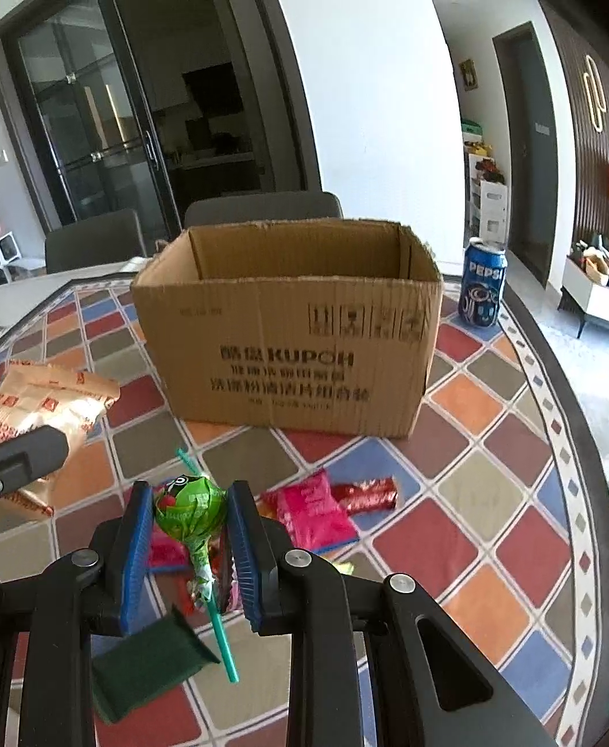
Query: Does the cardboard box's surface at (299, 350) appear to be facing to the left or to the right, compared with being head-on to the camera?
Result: to the left
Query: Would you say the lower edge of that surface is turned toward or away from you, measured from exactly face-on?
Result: away from me
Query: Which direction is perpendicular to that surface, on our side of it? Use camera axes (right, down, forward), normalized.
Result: x=-0.11, y=0.65, z=-0.75
